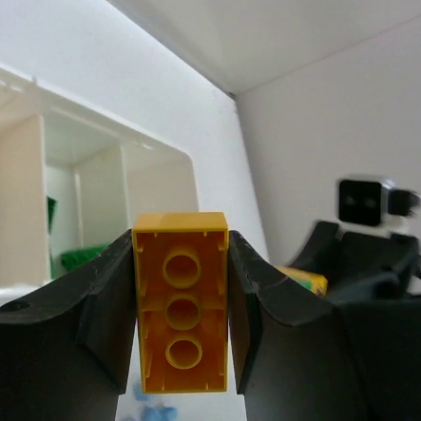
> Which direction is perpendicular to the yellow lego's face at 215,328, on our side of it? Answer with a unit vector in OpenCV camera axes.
x=0.07, y=0.20, z=-0.98
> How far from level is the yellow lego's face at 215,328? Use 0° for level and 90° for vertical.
64 degrees.
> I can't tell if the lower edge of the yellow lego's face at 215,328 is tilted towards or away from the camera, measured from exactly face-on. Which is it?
Away.
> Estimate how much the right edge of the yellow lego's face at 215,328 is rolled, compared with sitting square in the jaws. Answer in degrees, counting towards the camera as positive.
-3
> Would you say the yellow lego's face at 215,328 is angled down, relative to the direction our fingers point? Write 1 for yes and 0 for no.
0
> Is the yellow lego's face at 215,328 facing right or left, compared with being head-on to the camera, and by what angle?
5 degrees right.
